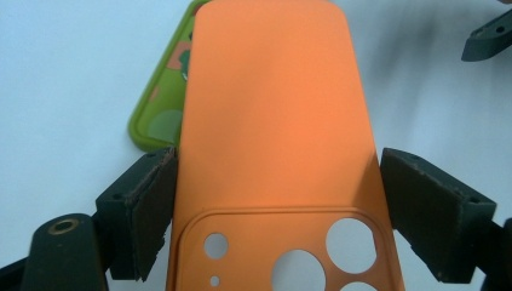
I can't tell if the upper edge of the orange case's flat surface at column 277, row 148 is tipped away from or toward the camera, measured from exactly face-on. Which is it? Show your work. Normal (right, down, forward): x=0.03, y=-0.41, z=-0.91
Result: away
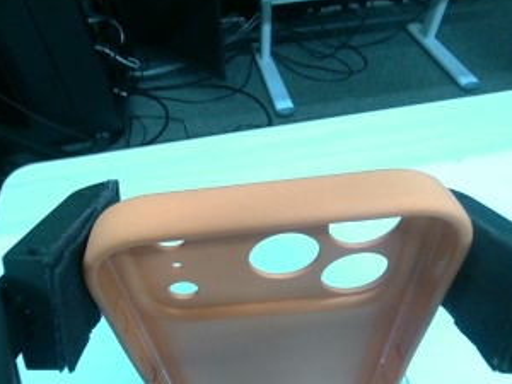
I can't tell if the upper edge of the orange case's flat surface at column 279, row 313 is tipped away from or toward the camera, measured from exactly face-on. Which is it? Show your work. Normal (right, down, forward): x=0.08, y=0.59, z=-0.80
Result: toward
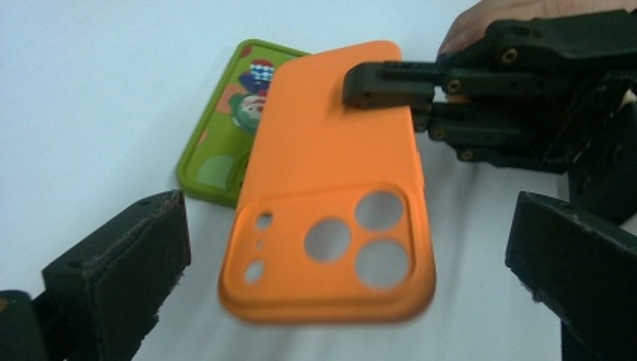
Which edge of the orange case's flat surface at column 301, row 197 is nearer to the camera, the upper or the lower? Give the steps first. Normal (right, down, forward): x=-0.22, y=-0.61, z=-0.76
Result: lower
